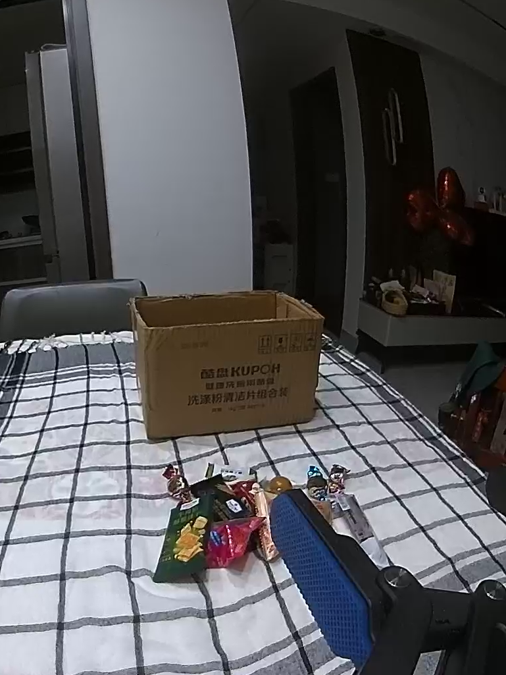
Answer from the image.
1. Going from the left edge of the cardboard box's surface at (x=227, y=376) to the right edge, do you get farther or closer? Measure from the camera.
farther
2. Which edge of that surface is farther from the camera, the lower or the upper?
lower
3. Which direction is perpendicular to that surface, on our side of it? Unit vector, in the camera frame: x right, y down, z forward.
[0.34, 0.35, -0.87]
